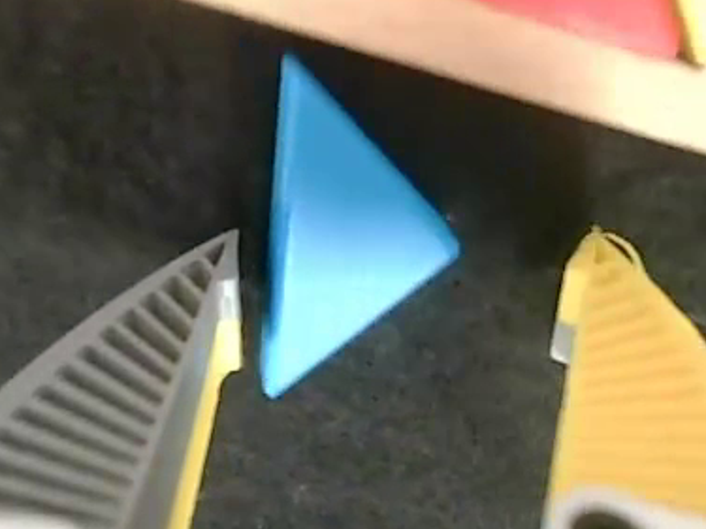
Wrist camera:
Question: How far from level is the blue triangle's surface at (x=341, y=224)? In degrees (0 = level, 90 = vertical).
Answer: 9°.

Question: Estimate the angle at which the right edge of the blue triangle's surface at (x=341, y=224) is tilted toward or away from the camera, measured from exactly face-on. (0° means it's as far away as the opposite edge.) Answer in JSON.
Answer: {"direction": "away", "degrees": 6}

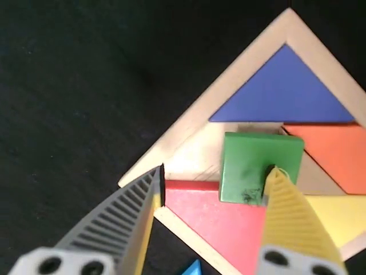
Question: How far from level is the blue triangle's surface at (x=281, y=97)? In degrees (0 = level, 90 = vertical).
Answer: 3°.

